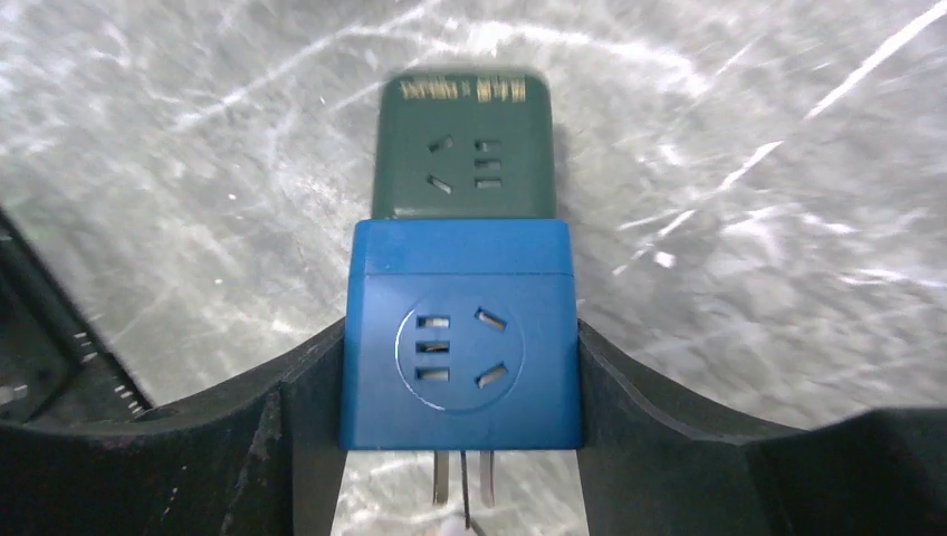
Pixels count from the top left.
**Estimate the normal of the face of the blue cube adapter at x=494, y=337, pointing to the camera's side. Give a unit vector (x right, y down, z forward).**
x=-0.02, y=-0.30, z=-0.95

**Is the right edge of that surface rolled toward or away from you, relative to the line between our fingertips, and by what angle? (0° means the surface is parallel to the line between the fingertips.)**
0°

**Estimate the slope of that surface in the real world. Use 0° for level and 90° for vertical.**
26°

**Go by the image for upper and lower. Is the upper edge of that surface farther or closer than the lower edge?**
farther

